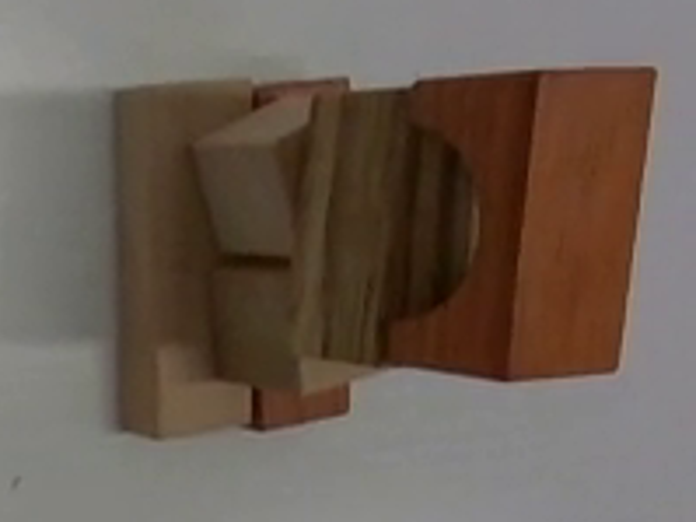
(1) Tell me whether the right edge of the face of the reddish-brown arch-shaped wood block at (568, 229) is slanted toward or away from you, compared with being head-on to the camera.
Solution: Away from me.
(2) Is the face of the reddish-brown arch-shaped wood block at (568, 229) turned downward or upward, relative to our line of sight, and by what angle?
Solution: 6 degrees downward.
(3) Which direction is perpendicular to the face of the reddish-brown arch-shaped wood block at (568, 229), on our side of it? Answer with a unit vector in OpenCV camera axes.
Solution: (0.67, 0.08, -0.74)
